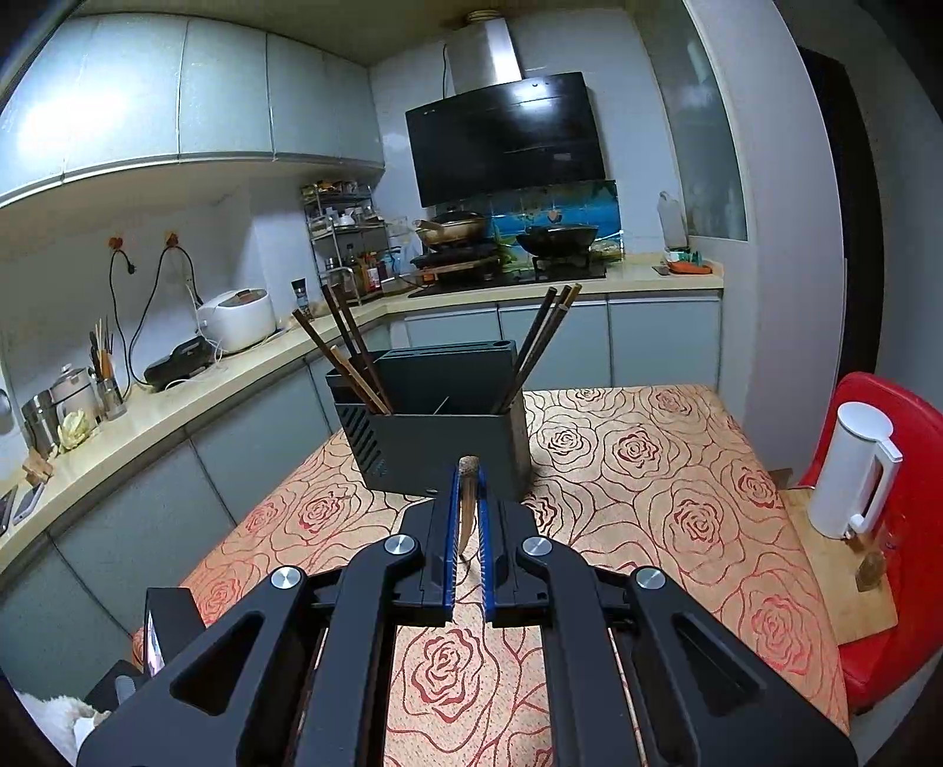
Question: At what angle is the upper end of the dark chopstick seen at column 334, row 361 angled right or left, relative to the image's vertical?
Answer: 39° left

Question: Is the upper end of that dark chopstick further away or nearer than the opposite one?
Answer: Nearer

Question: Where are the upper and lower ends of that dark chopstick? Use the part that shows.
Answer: column 294, row 309 and column 376, row 412

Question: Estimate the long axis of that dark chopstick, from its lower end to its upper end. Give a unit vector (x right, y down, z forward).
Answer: [-0.40, -0.68, -0.61]

